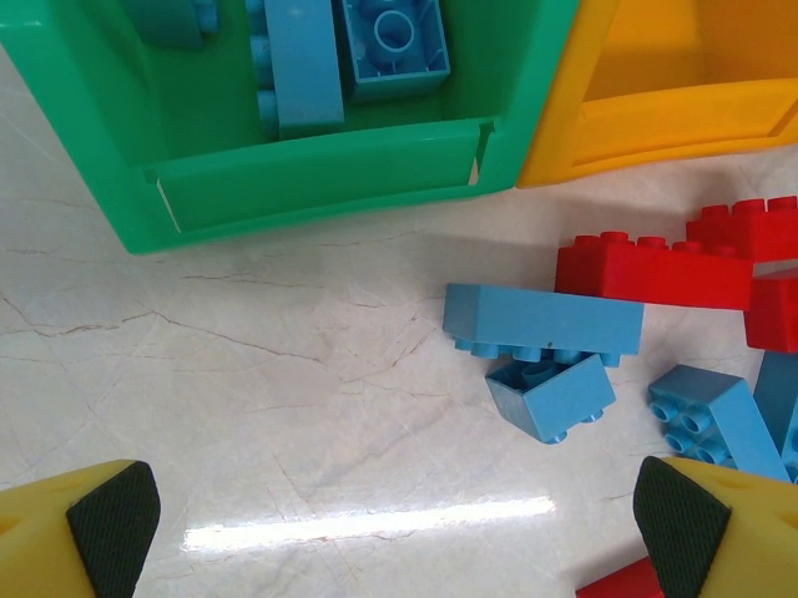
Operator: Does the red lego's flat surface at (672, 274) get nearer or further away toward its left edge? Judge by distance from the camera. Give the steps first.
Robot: Normal (right, down, forward): (0.23, 0.06, -0.97)
Result: Nearer.
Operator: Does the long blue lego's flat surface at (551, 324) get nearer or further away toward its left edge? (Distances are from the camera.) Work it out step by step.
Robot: Normal (right, down, forward): (0.22, 0.05, -0.97)
Result: Nearer.
